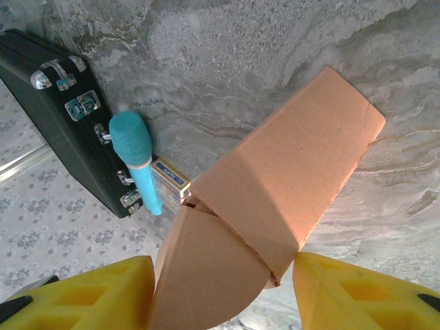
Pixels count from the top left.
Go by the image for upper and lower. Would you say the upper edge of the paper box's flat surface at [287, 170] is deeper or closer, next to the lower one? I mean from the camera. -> Deeper.
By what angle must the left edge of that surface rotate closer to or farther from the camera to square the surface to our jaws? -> Turn it farther from the camera by 18°.
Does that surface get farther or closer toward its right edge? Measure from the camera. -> Farther.
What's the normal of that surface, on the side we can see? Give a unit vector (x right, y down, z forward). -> (0.30, -0.38, -0.87)
